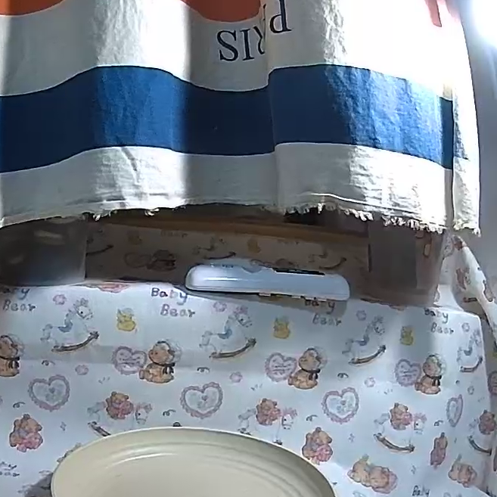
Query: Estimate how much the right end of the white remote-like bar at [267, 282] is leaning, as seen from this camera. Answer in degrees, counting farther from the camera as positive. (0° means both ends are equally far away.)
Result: 7
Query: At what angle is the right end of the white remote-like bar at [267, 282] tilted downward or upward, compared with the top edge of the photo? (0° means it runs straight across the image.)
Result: Downward by 5 deg.
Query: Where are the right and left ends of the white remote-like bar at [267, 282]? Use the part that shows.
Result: [350, 290] and [183, 276]
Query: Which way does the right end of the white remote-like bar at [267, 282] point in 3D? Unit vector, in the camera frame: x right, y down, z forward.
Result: (1.00, 0.05, 0.07)
